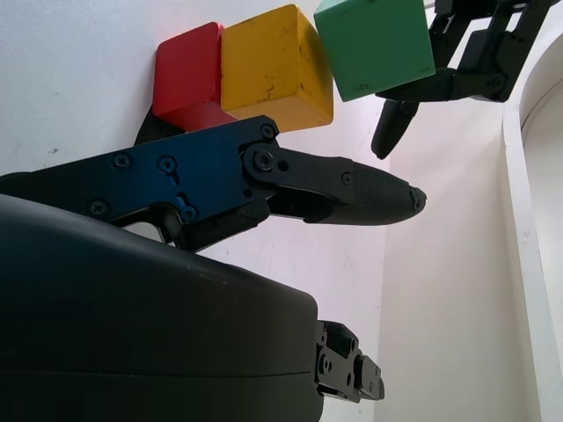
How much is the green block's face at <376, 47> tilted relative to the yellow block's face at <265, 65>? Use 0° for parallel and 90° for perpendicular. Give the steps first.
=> Normal (right, down, forward): [-0.23, 0.67, -0.71]
Other normal: [-0.44, -0.07, -0.90]
Result: 47 degrees
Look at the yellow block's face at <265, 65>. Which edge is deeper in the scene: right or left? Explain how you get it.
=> Normal (right, down, forward): [-0.44, -0.07, -0.90]
Result: the left edge
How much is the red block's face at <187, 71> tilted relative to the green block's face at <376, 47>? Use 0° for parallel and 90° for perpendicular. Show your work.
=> Normal (right, down, forward): [-0.48, -0.10, -0.87]
Other normal: [-0.23, 0.67, -0.71]
Result: 49 degrees
